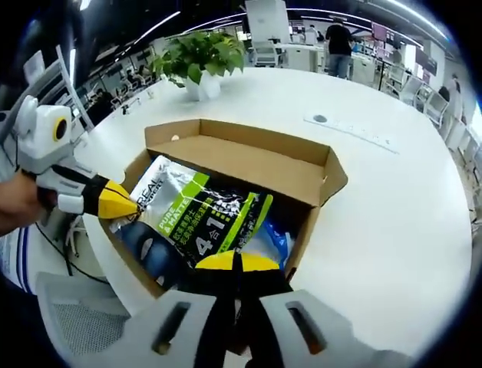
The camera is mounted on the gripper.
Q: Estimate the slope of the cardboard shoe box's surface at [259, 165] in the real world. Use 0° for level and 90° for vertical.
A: 29 deg
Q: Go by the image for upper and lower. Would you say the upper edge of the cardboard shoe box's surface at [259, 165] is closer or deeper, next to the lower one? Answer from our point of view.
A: deeper
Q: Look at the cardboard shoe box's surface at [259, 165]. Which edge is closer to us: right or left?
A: the left edge
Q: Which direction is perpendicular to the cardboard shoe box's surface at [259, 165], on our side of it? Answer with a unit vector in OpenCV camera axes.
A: [0.11, -0.88, -0.45]
